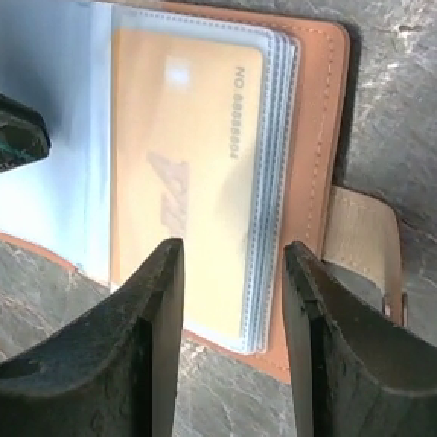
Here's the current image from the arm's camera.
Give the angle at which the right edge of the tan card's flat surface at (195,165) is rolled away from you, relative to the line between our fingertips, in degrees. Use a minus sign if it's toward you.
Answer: -36
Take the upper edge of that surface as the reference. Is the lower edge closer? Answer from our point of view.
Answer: Nope.
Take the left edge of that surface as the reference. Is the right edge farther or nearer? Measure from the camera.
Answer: Nearer.
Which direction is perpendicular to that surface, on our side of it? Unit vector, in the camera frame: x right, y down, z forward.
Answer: [-0.60, 0.28, -0.75]
